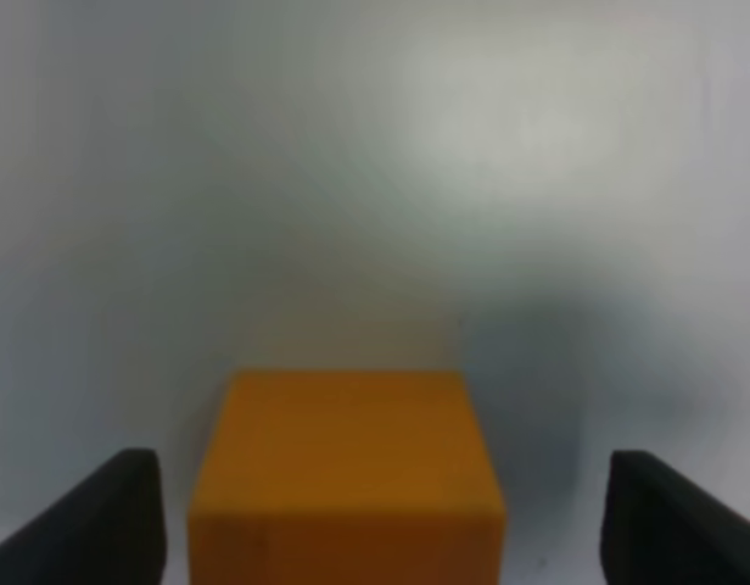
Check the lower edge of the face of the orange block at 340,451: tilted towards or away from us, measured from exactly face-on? Towards
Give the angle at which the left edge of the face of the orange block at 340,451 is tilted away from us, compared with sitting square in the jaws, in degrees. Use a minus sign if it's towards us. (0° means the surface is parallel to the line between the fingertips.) -3
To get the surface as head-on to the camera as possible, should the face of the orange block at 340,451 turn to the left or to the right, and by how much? Turn it 4 degrees left
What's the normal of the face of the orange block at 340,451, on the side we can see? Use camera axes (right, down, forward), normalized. (0.05, -0.95, -0.31)
